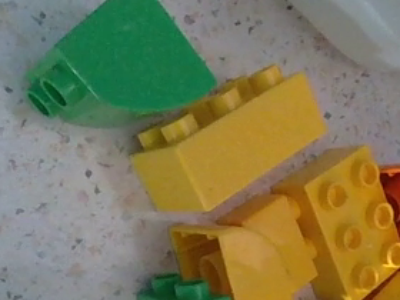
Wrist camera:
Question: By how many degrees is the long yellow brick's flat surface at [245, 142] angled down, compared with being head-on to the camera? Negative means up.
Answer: -6

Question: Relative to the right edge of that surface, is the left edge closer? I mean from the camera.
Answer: Yes

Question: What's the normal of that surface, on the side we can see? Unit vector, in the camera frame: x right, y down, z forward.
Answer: [0.48, -0.08, -0.88]

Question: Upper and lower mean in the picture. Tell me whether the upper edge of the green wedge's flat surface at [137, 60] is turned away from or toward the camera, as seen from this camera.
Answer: Away from the camera

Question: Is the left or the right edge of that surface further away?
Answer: The right edge

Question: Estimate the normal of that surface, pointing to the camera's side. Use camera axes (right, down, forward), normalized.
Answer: [0.47, -0.10, -0.88]

